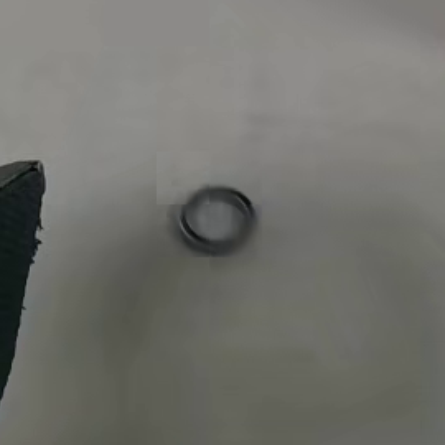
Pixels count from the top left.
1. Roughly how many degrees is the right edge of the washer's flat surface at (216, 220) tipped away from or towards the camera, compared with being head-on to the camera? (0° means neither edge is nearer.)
Towards the camera by 2°.
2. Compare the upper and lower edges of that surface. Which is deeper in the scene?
The upper edge.
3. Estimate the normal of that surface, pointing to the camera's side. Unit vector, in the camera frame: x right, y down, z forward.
(-0.02, -0.58, -0.82)
